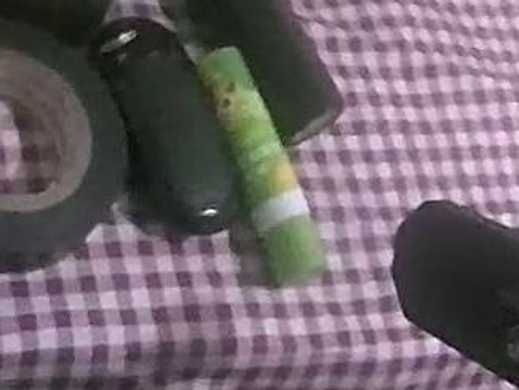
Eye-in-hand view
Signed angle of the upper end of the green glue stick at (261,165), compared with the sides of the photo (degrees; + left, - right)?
20

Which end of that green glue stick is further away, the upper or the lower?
upper

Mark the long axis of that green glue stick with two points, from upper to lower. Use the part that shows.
(215,44) and (302,288)

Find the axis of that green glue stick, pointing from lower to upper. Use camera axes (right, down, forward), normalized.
(-0.35, -0.91, 0.24)

